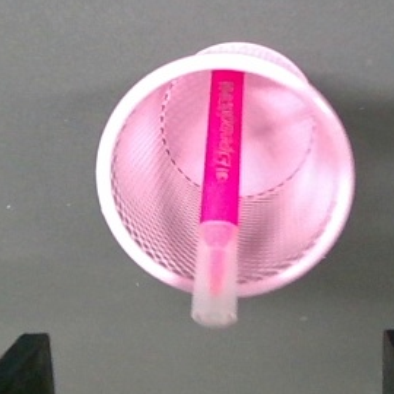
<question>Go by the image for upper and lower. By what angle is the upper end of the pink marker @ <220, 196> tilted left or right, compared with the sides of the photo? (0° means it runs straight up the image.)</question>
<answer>2° right</answer>
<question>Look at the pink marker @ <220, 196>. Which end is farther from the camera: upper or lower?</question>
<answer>the upper end</answer>
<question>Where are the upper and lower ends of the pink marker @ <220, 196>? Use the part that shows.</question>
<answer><225, 71> and <215, 326></answer>
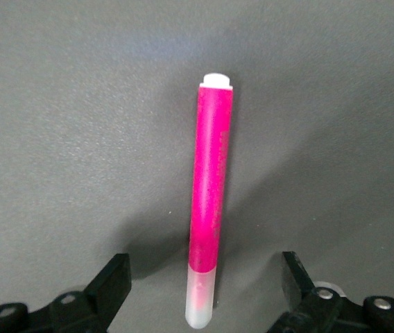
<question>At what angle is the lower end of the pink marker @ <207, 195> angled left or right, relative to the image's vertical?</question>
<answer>5° left</answer>
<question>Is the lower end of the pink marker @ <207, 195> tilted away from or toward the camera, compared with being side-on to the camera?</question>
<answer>away from the camera</answer>
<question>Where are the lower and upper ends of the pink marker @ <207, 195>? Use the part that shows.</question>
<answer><196, 328> and <218, 73></answer>
